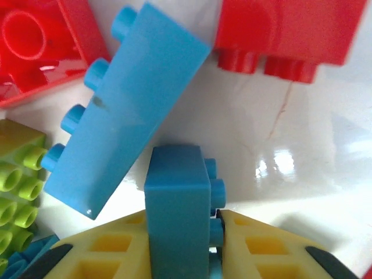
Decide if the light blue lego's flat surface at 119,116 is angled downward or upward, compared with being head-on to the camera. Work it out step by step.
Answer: Normal (right, down, forward): x=-0.07, y=0.32, z=-0.94
Result: Down
